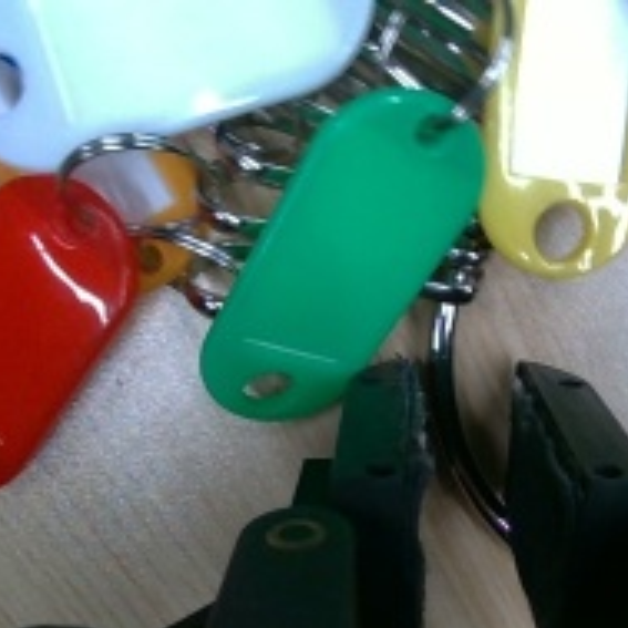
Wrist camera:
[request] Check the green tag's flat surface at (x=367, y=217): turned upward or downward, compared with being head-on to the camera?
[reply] downward
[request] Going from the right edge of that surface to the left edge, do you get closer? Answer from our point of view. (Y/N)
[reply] Y
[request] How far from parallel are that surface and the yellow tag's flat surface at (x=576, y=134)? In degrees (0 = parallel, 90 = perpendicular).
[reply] 15 deg
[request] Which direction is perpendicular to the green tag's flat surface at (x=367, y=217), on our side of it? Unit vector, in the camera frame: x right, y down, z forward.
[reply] (0.09, 0.44, -0.89)
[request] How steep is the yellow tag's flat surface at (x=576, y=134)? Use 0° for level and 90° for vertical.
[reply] 1 deg
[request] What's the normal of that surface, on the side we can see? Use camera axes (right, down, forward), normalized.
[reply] (0.01, 0.20, -0.98)
